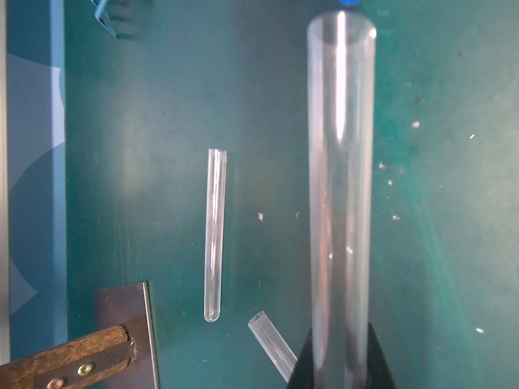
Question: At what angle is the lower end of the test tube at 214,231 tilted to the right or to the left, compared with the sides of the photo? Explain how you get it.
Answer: Ends: lower 211,322; upper 217,149
Result: 2° left

